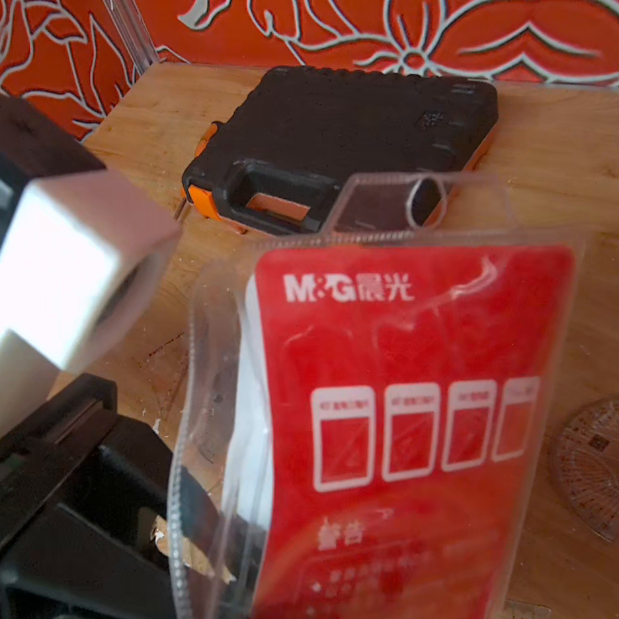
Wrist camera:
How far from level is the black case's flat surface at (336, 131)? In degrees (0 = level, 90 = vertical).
1°.

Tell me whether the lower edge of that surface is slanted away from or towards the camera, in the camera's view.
Towards.

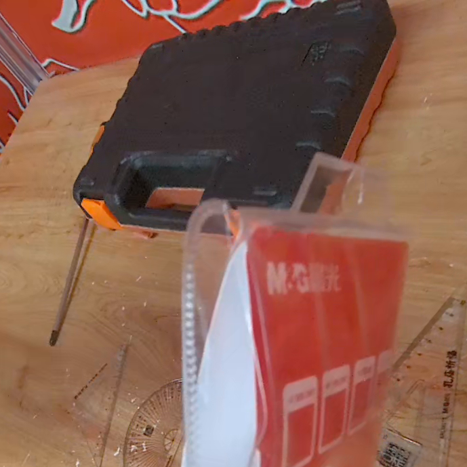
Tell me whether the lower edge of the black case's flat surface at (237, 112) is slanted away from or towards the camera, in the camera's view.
Towards.

